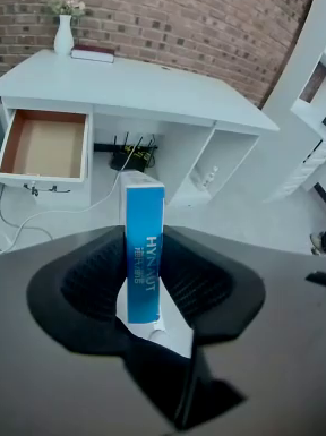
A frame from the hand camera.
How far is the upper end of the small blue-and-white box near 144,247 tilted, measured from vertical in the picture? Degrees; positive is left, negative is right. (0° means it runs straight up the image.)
-1
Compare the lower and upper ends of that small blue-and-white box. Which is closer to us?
Upper.
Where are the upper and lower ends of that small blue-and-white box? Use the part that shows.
145,177 and 142,325
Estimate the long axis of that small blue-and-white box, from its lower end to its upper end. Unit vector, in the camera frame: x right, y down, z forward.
(0.03, -0.93, -0.35)
